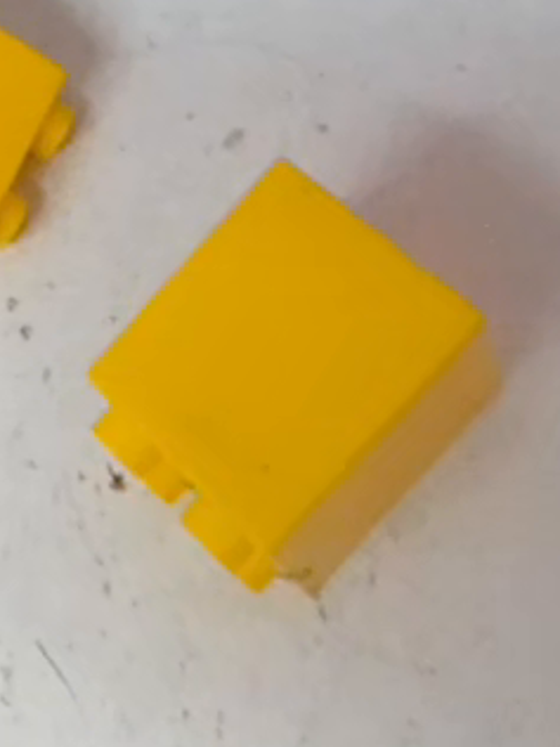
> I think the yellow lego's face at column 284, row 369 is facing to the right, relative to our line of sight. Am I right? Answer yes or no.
no
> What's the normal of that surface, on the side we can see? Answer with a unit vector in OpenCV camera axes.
[-0.16, -0.24, -0.96]
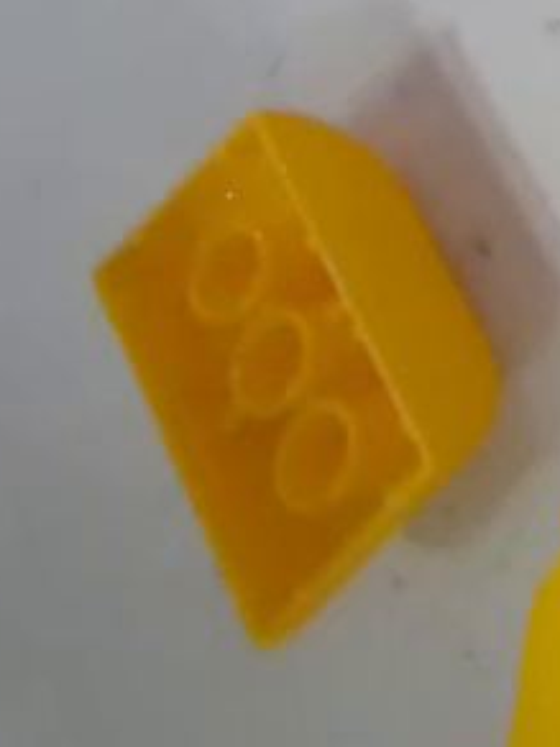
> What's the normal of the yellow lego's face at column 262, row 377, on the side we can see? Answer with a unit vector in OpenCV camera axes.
[-0.70, 0.00, -0.72]
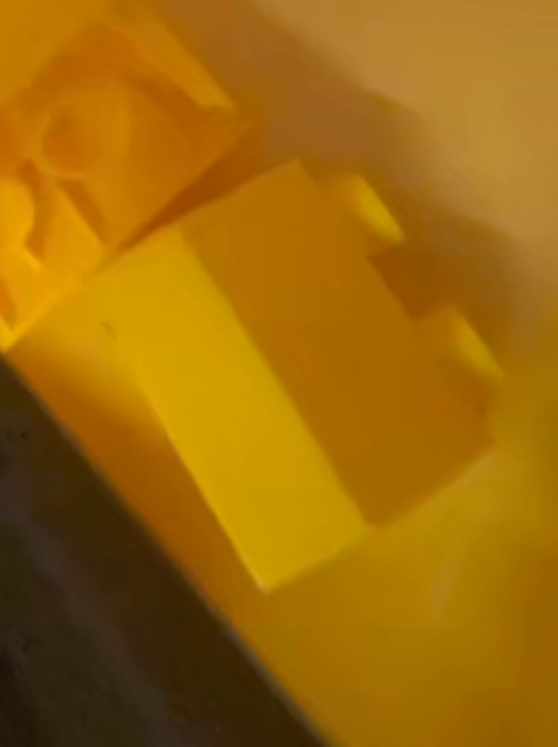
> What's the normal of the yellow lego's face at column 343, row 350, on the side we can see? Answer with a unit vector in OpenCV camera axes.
[0.56, -0.30, -0.77]
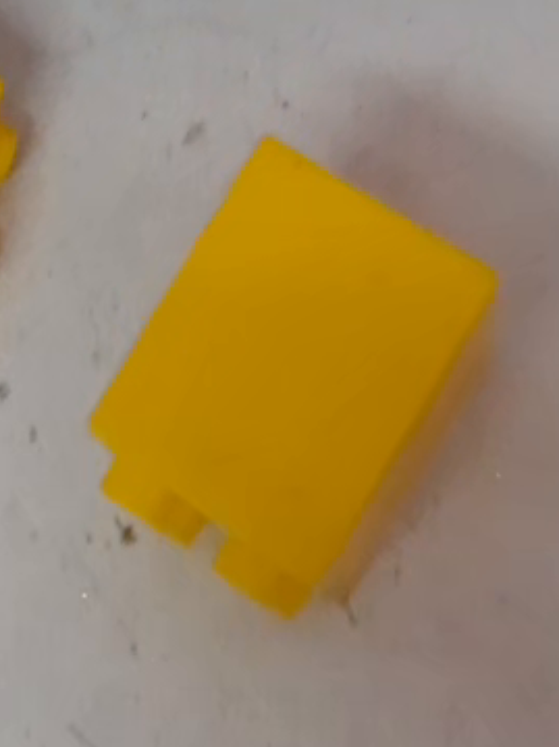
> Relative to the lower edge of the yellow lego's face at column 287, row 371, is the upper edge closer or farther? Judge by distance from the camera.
farther
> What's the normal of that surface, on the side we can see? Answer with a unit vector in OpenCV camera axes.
[-0.13, -0.21, -0.97]
